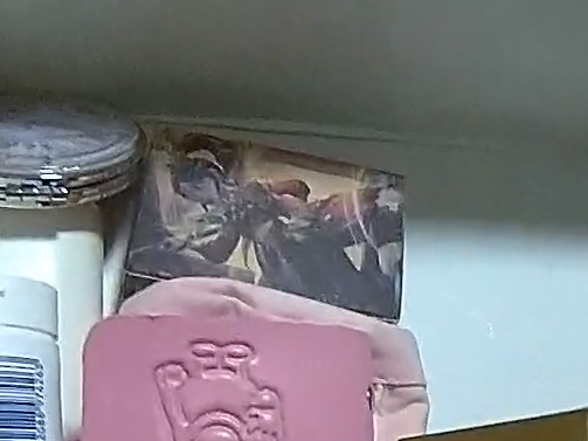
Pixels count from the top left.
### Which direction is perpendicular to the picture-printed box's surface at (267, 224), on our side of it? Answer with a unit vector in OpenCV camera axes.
x=0.21, y=-0.52, z=-0.83

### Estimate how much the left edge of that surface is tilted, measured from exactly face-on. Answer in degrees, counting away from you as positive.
-12

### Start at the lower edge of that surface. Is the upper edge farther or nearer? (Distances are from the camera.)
farther

